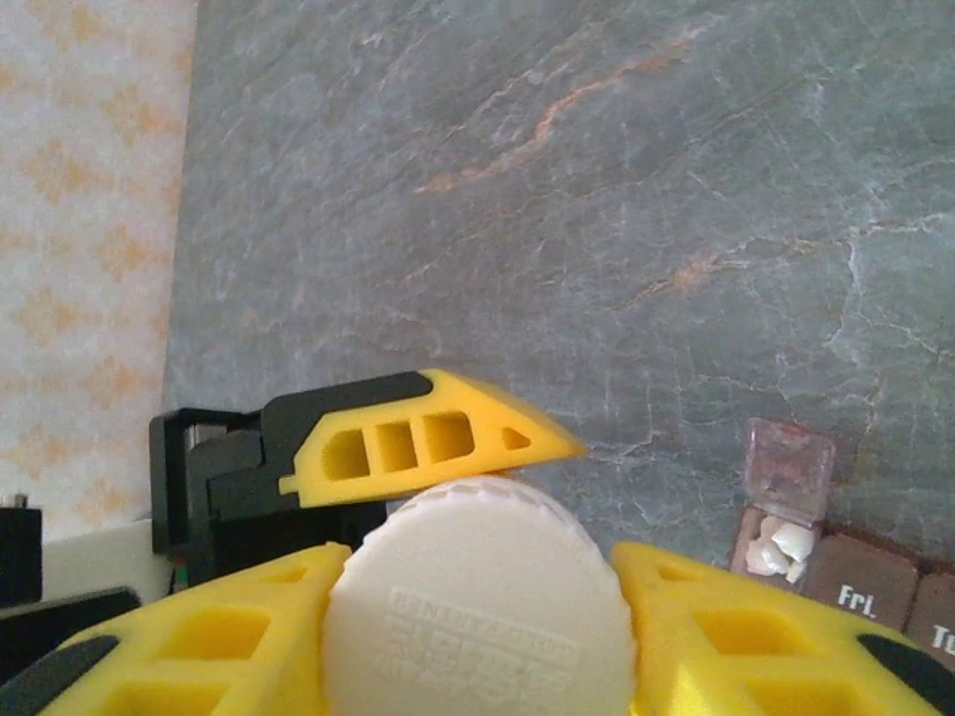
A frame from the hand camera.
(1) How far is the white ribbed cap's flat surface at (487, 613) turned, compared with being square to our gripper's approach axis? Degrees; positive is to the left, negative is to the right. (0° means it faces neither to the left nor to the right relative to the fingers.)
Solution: 2
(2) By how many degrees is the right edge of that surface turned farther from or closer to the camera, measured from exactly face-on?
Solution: closer to the camera by 2°
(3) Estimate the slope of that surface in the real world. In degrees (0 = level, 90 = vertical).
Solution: 39°
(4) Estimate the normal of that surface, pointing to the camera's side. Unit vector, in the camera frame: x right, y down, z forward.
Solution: x=-0.05, y=-0.10, z=-0.99
